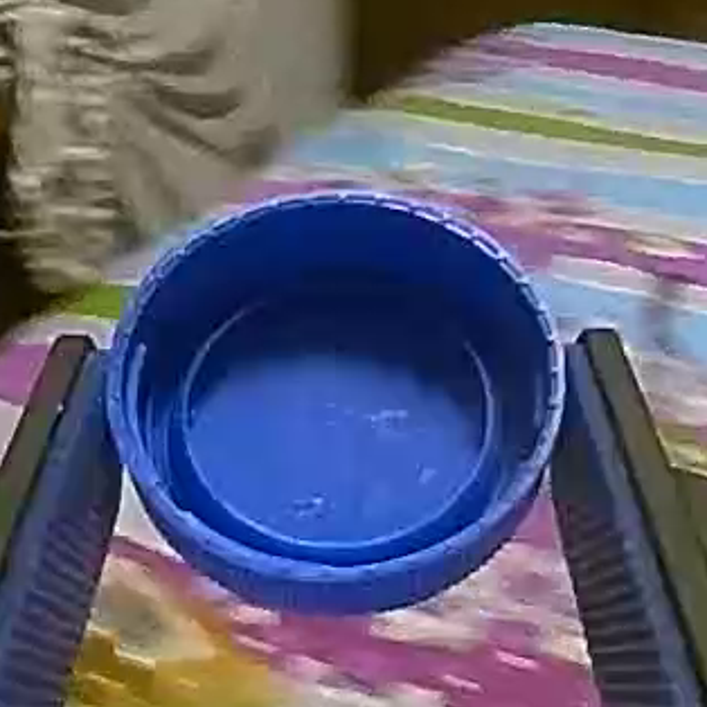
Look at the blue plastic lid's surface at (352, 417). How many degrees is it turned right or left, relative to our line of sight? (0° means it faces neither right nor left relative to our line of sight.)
Left by 4 deg.
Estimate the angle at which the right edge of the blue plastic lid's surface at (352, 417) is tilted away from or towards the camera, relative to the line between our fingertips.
Towards the camera by 4 deg.
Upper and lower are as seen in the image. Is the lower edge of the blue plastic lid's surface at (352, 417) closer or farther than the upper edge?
Closer.
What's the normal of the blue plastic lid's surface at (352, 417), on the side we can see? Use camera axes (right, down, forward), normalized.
(-0.05, -0.64, -0.77)
